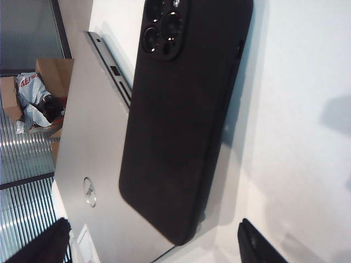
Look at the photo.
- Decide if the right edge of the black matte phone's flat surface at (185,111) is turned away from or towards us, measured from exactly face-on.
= towards
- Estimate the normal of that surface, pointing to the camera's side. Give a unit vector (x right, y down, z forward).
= (-0.67, 0.09, -0.73)
